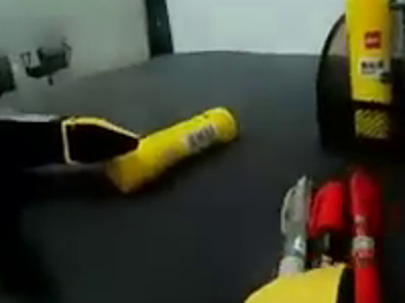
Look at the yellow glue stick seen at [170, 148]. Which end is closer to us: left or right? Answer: left
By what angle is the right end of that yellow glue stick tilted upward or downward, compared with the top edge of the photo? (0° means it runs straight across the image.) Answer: 28° up
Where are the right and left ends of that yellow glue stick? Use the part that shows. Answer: [232, 115] and [110, 180]
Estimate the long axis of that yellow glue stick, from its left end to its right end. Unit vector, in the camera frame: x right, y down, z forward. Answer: x=0.72, y=-0.41, z=0.56
